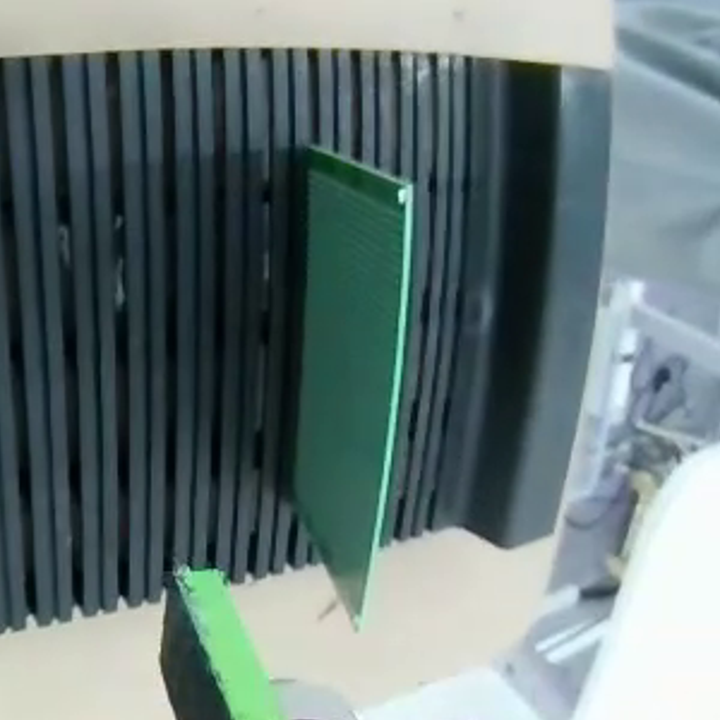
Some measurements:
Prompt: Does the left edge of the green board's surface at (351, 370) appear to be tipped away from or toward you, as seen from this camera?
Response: away

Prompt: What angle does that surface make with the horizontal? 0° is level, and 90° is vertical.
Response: 77°

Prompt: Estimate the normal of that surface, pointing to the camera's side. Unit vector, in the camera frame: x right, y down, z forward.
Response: (-0.92, 0.05, -0.38)

